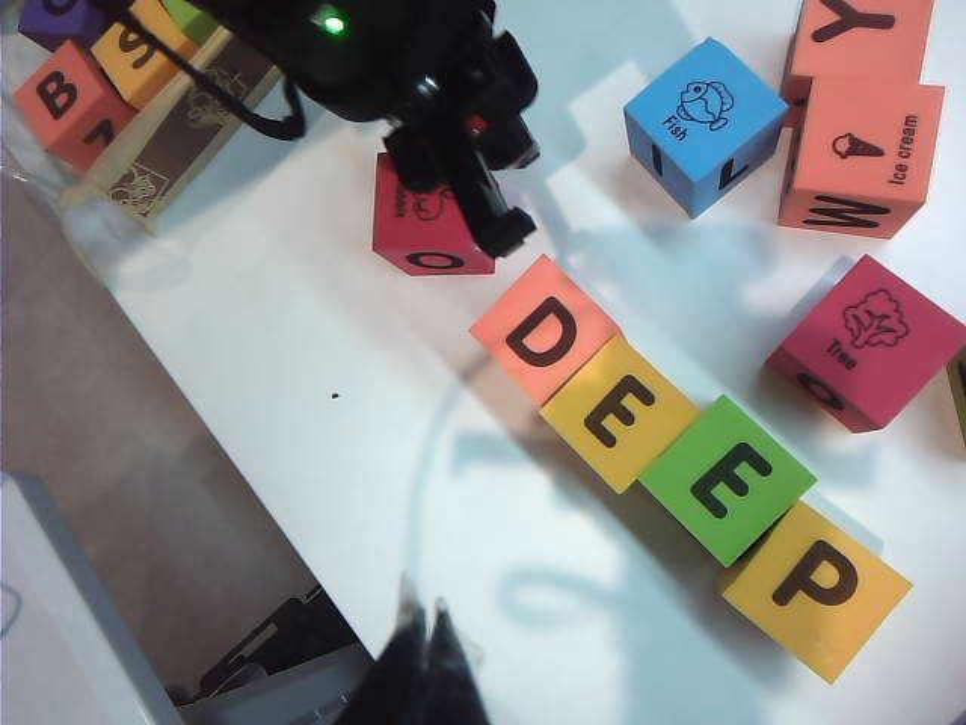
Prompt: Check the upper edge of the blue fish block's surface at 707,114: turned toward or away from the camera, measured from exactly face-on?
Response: away

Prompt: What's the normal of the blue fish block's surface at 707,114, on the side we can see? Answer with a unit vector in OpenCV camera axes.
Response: [-0.28, -0.13, -0.95]

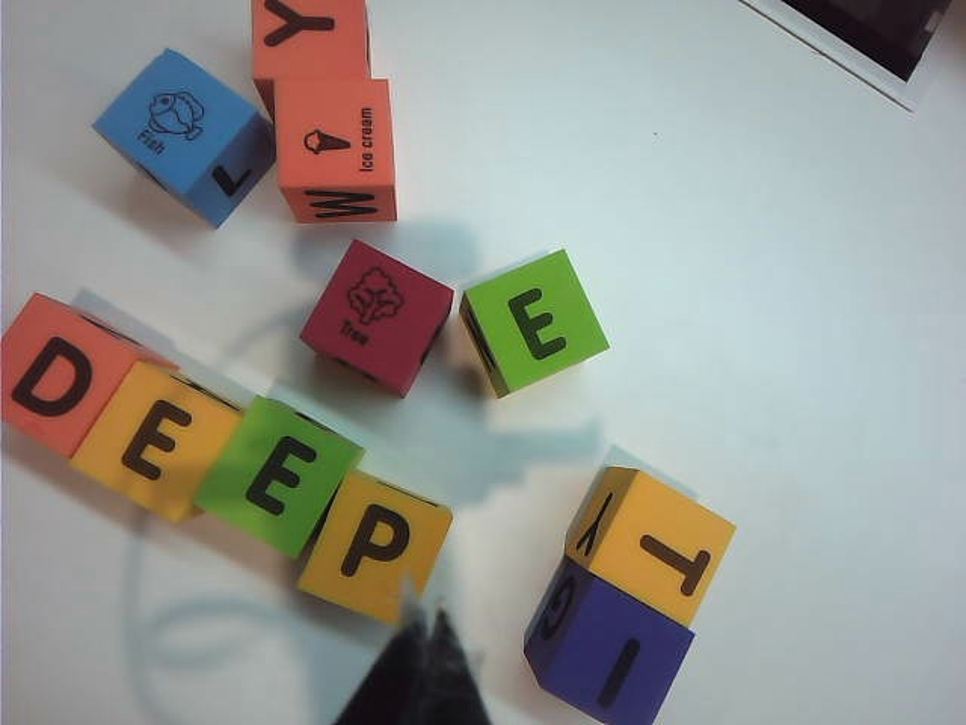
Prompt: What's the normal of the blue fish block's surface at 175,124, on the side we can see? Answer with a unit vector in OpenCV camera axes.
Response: [0.09, -0.12, -0.99]

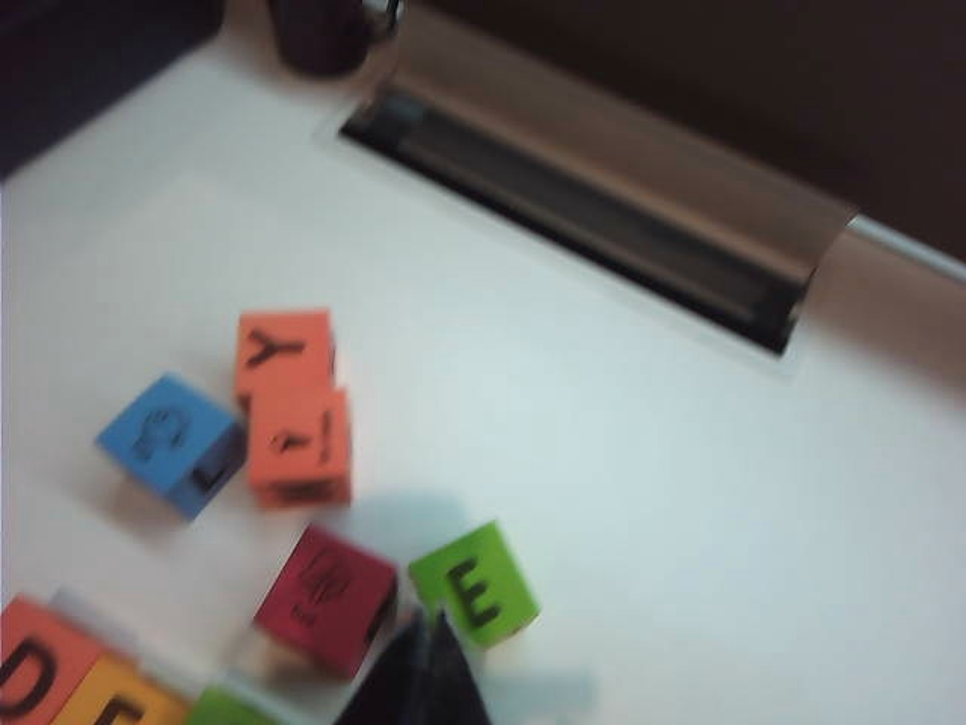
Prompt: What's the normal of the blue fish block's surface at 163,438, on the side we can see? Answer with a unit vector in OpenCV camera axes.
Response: [0.09, -0.46, -0.88]

